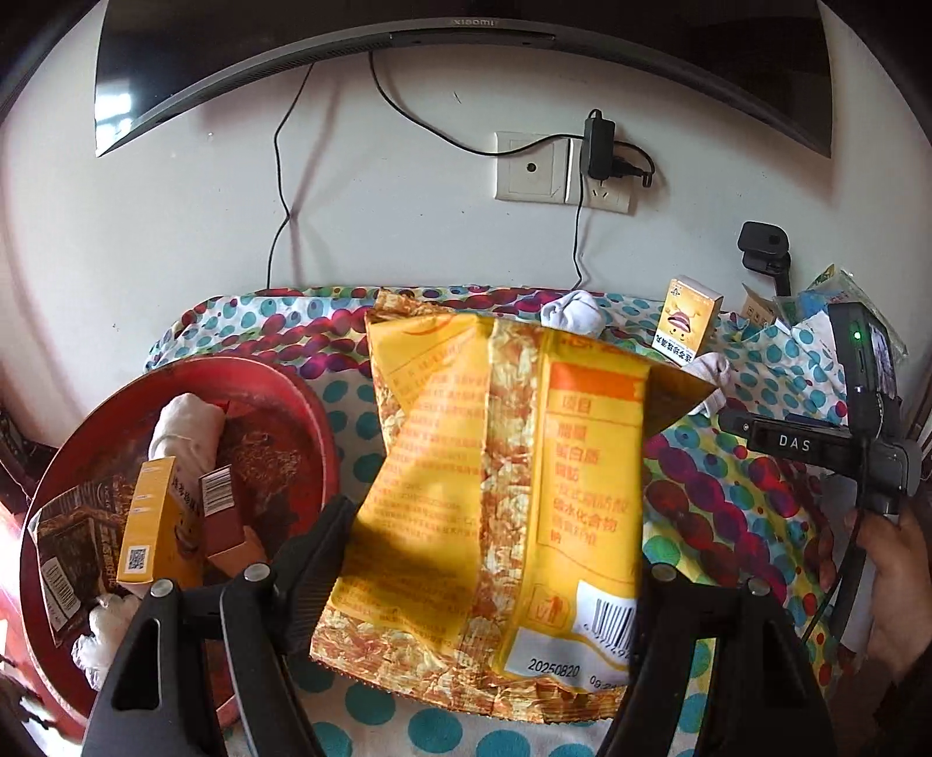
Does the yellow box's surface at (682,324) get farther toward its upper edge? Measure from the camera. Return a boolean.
False
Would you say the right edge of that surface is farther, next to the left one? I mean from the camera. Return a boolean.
False
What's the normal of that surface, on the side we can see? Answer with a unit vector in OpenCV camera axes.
[-0.83, 0.36, -0.43]
